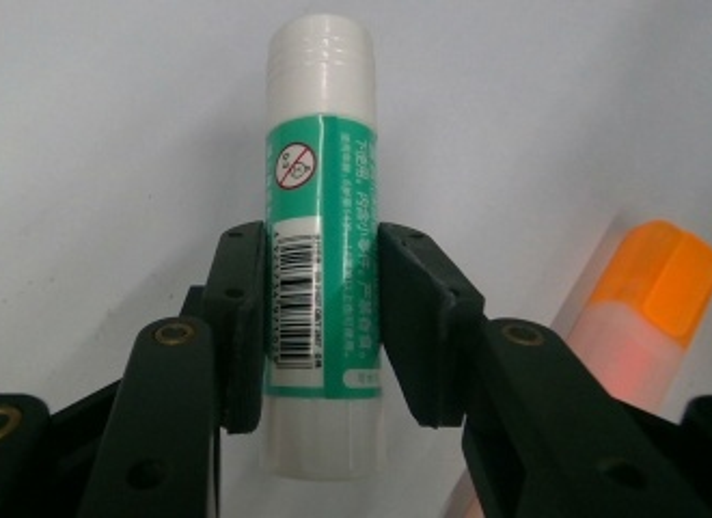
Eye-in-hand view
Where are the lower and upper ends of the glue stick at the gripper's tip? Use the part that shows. 325,478 and 320,15
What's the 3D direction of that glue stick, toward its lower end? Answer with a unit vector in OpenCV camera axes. x=0.02, y=1.00, z=-0.09
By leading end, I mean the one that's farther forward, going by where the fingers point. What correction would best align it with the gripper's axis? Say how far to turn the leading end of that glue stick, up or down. turn it down by 67 degrees
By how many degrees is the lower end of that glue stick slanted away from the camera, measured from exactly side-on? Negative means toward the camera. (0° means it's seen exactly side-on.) -8
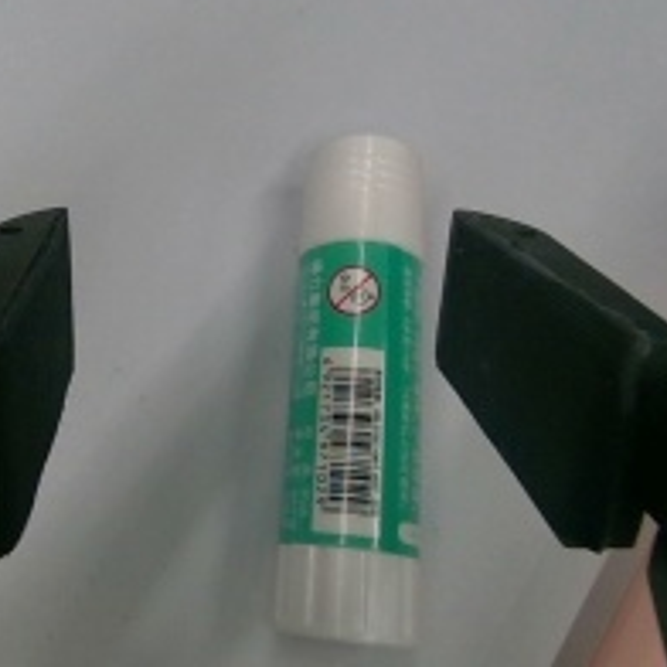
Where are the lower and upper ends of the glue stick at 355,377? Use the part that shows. 344,640 and 364,137
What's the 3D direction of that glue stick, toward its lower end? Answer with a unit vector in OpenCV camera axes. x=-0.06, y=0.94, z=-0.33
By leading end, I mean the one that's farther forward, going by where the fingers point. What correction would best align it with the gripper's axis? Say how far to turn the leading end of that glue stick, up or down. turn it down by 48 degrees
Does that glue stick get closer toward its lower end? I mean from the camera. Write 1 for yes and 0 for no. 1
